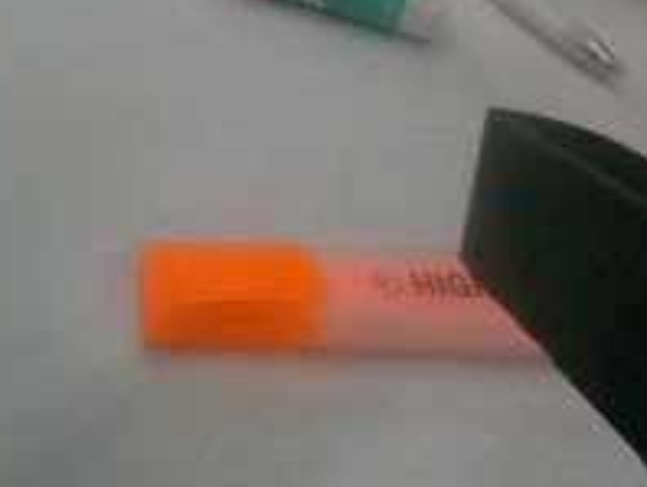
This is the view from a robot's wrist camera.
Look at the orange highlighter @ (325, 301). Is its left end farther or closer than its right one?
Closer
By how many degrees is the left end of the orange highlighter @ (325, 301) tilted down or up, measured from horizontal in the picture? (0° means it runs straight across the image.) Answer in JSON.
{"direction": "up", "degrees": 4}
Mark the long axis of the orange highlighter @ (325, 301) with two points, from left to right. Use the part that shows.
(140, 288) and (543, 315)
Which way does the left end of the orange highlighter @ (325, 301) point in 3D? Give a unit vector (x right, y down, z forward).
x=-0.94, y=-0.04, z=-0.33
